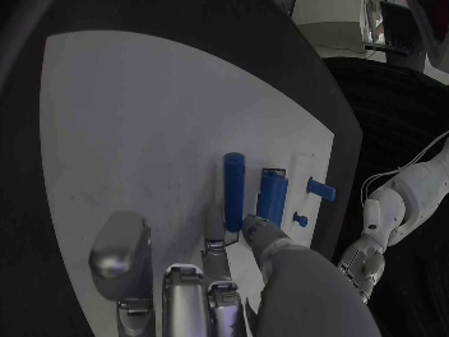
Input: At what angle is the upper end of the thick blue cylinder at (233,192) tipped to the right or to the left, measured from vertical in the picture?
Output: Right by 1 degree
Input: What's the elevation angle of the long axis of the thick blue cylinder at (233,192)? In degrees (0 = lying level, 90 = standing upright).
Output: 6 degrees
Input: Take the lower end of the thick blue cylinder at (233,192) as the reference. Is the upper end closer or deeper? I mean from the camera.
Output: Closer
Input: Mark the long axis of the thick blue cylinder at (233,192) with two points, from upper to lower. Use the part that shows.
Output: (234,153) and (232,231)
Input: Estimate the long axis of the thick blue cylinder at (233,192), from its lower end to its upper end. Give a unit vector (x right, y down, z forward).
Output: x=0.01, y=-0.96, z=-0.28
